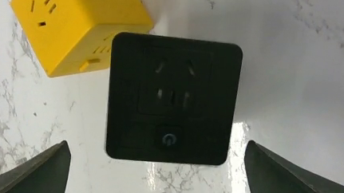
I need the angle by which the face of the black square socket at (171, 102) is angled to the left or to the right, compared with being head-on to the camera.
5° right.

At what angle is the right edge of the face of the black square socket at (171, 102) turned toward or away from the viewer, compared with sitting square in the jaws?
2° away.

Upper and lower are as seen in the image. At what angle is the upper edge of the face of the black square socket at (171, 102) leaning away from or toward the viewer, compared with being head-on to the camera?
13° toward.

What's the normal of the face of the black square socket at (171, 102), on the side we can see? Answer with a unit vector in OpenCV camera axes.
[0.08, 0.21, -0.97]

